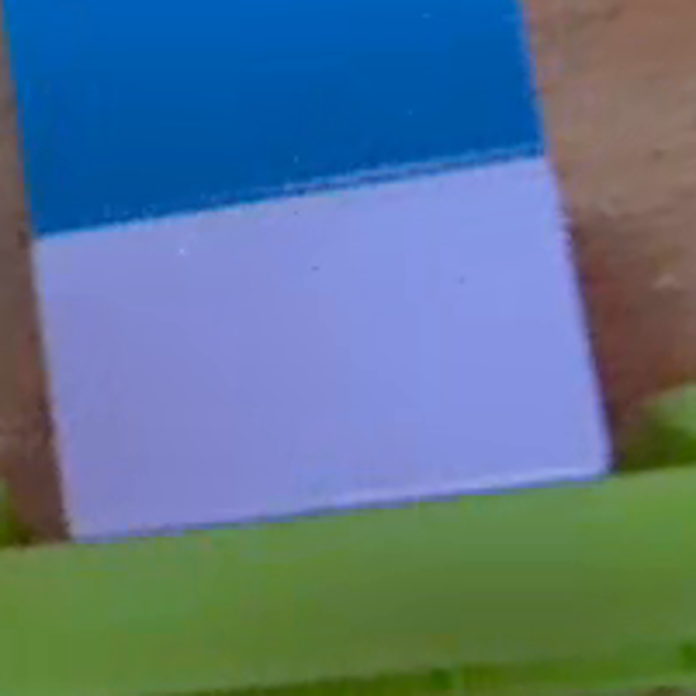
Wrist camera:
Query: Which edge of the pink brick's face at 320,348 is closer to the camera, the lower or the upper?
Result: the lower edge
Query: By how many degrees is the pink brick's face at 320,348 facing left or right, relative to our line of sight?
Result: right by 1°
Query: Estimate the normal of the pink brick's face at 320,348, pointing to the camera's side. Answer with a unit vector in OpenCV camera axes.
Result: x=0.03, y=-0.24, z=-0.97
